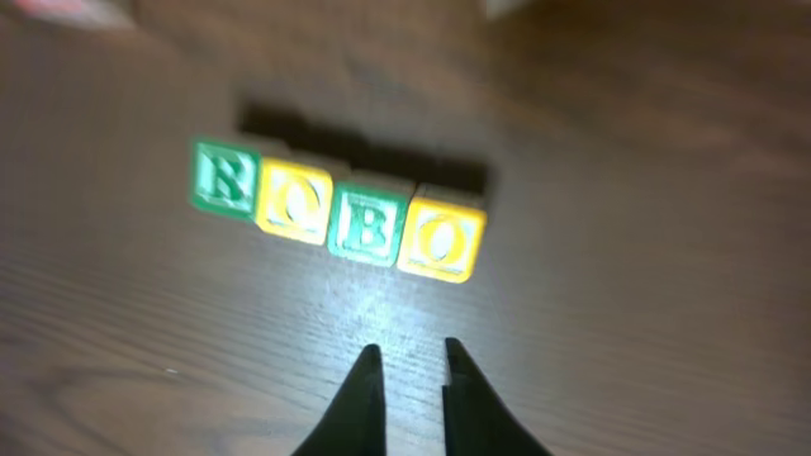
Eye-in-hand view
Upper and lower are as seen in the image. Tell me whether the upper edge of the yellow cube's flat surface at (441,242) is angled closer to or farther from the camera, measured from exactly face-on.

Closer.

